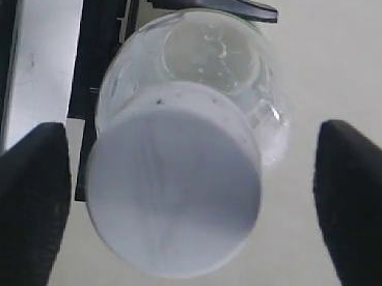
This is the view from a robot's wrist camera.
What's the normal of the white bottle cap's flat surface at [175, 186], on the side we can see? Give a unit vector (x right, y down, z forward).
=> [-0.06, 0.28, -0.96]
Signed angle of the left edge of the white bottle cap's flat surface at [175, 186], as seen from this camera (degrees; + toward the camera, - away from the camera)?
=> -5
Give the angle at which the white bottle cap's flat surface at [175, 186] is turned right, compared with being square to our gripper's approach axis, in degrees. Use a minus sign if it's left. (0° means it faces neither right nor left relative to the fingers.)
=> -5
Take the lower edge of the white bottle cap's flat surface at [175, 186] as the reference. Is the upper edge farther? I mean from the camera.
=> nope
